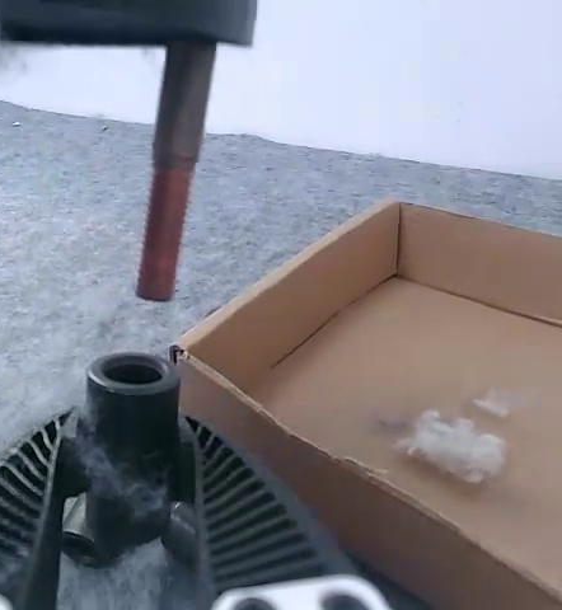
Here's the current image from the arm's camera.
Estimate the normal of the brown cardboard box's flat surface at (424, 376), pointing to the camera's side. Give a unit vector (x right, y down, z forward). x=0.03, y=-0.80, z=-0.60
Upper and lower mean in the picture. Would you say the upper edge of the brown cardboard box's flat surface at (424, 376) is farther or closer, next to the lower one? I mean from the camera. farther
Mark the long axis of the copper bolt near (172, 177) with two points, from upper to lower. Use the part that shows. (191, 40) and (154, 300)
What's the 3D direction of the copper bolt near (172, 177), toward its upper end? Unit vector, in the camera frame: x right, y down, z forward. x=0.19, y=-0.95, z=-0.26
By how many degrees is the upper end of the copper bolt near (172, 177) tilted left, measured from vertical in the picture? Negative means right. -8
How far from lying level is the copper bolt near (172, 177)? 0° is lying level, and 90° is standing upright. 67 degrees
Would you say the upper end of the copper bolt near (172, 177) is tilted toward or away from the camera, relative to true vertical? away
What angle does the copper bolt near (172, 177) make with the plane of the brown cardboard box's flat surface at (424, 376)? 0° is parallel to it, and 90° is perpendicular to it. 66 degrees
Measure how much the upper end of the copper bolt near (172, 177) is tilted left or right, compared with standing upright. right by 15 degrees
